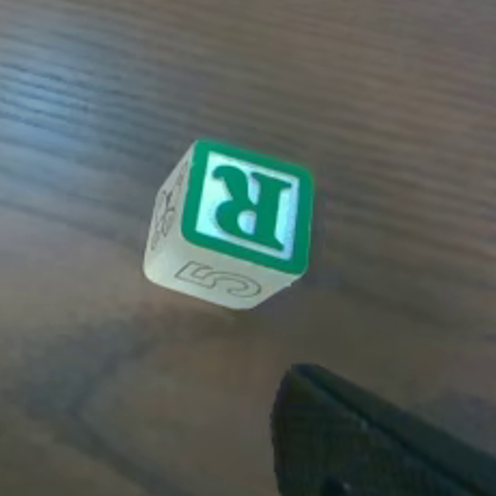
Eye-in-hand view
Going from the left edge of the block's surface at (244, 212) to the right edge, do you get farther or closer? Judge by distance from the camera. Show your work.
Normal (right, down, forward): (0.35, -0.34, -0.87)
Result: Farther
